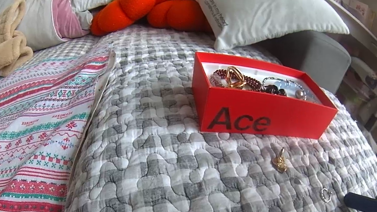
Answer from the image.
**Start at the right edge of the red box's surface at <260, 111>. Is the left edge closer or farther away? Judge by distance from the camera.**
closer

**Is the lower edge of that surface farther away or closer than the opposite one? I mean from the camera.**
farther away

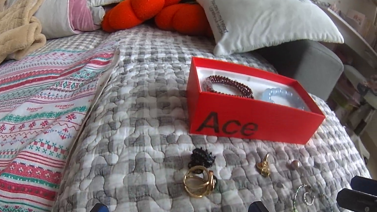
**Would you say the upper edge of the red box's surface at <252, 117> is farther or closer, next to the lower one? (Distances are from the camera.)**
closer

